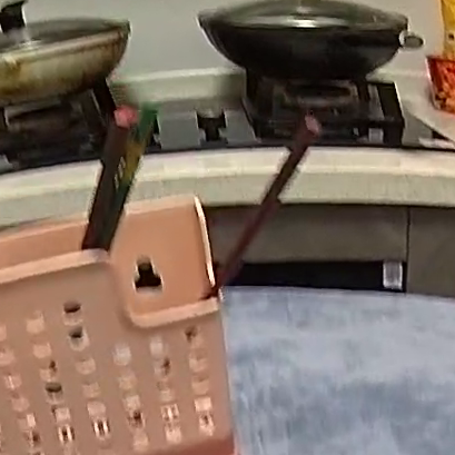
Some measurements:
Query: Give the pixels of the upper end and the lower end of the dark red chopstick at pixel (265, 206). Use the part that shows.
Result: (316, 118) and (213, 296)
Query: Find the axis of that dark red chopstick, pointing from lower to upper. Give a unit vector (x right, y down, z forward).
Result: (0.41, -0.75, -0.52)
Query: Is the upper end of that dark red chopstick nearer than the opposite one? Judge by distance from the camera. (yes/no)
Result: Yes
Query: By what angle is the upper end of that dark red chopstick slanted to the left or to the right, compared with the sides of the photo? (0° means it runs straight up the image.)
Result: 30 degrees to the right
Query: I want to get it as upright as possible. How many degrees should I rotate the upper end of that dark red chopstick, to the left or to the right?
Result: Turn it 31 degrees to the left
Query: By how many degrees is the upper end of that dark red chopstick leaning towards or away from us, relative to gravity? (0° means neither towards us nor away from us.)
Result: 15 degrees towards us
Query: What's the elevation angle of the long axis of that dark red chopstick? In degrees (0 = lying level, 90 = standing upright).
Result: 57 degrees
